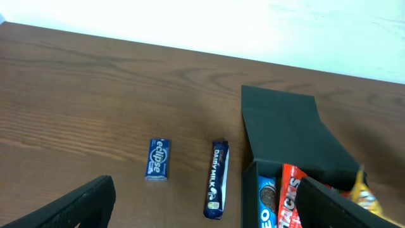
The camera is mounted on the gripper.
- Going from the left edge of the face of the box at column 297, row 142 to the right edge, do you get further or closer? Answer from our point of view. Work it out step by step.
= Normal (right, down, forward): x=0.15, y=-0.85, z=-0.50
Result: Further.
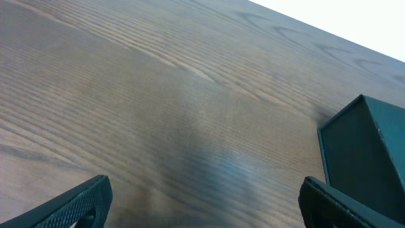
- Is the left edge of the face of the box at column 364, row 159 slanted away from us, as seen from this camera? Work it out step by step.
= Normal (right, down, forward): x=-0.94, y=-0.35, z=-0.06
Result: Yep.
